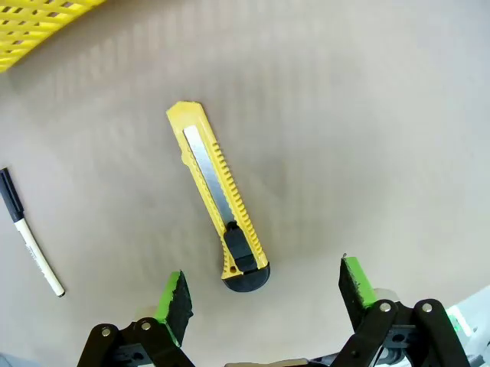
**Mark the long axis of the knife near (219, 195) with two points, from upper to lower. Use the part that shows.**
(182, 100) and (259, 288)

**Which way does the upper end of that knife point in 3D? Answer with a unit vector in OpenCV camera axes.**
[-0.35, -0.91, -0.23]

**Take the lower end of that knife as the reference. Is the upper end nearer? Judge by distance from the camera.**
Yes.

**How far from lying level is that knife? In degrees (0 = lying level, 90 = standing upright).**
3°.

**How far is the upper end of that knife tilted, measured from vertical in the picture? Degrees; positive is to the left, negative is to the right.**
22

